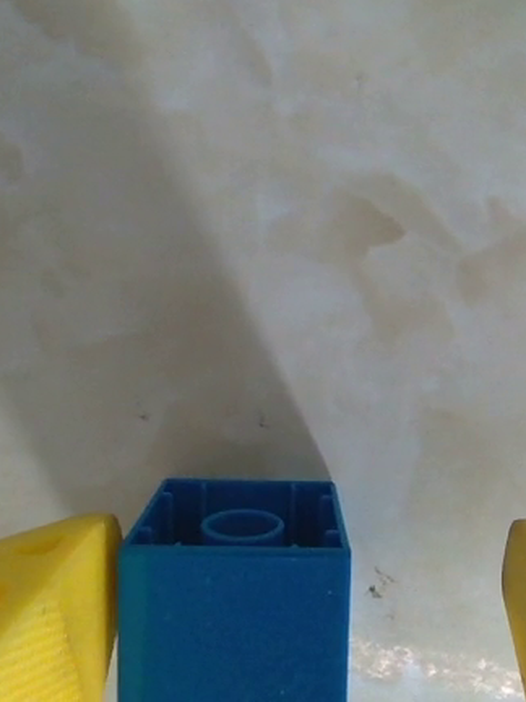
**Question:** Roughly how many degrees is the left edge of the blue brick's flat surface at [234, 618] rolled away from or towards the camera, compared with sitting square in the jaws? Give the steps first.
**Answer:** Normal (right, down, forward): (-0.11, 0.07, -0.99)
Line between the fingertips: (1.00, 0.01, -0.08)
Result: Away by 2 degrees

